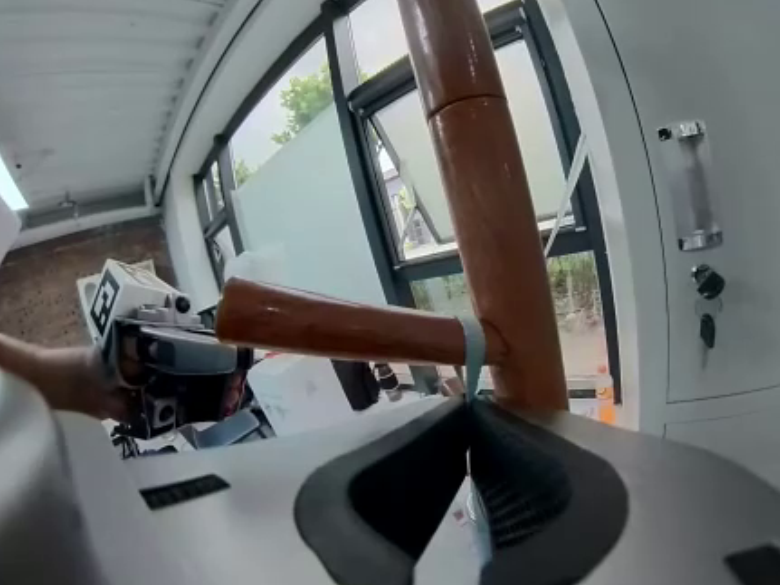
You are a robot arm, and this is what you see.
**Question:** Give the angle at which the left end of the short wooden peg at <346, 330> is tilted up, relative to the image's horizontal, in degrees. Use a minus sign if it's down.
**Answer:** 7

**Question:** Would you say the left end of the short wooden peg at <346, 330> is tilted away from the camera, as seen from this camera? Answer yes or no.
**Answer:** no

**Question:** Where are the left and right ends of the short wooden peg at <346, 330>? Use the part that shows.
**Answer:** <217, 311> and <465, 340>

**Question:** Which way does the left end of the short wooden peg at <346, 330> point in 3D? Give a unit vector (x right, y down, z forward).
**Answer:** [-0.95, -0.15, -0.28]

